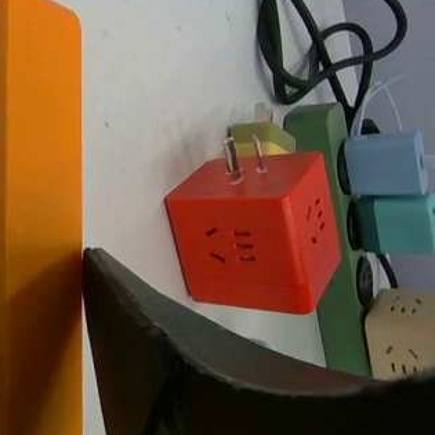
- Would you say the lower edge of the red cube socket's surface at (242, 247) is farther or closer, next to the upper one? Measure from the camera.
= Farther
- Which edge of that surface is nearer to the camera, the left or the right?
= Right
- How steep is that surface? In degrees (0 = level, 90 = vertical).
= 90°
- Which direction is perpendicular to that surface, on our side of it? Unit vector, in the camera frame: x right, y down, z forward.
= (-0.38, 0.41, -0.83)
